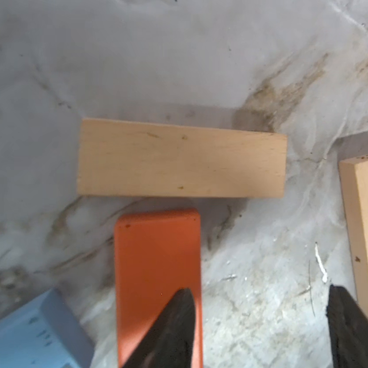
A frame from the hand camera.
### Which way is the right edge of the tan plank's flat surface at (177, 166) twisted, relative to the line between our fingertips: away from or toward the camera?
away

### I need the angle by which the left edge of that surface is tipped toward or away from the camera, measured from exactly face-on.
toward by 2 deg

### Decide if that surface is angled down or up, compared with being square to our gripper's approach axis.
up

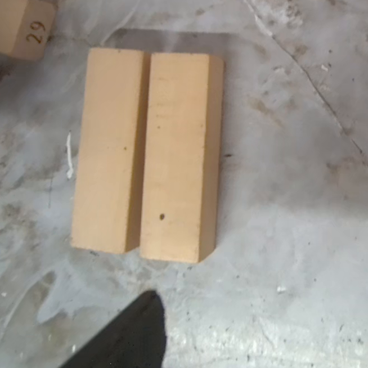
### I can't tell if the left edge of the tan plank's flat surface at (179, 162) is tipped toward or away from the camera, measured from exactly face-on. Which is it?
away

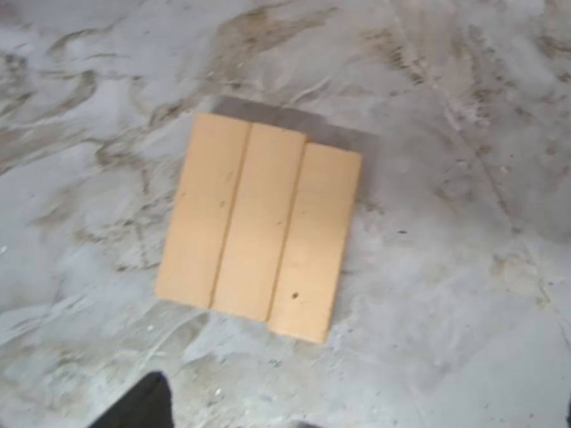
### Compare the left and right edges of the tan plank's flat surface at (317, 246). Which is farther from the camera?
left

